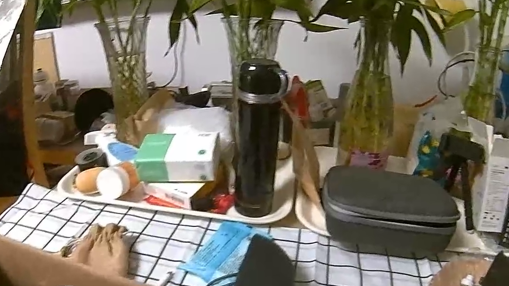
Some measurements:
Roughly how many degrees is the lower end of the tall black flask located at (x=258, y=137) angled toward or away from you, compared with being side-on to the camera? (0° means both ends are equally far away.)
Away by 25 degrees.
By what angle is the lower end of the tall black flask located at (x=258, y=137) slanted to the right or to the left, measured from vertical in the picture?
Left by 5 degrees.
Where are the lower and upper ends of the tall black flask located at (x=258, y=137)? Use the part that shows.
(x=250, y=216) and (x=263, y=59)
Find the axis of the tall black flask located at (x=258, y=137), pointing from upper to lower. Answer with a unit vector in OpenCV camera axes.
(-0.08, 0.90, 0.42)
